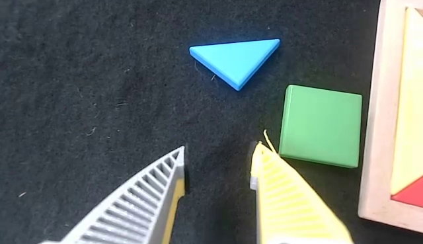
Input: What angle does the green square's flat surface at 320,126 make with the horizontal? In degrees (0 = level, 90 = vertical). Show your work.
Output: Normal (right, down, forward): x=-0.05, y=-0.18, z=-0.98
Up: x=-0.06, y=-0.21, z=-0.98
Result: 2°.
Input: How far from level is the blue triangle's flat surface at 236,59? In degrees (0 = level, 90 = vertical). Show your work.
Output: Normal (right, down, forward): x=-0.09, y=-0.25, z=-0.96
Up: x=-0.06, y=-0.21, z=-0.98
Result: 3°.
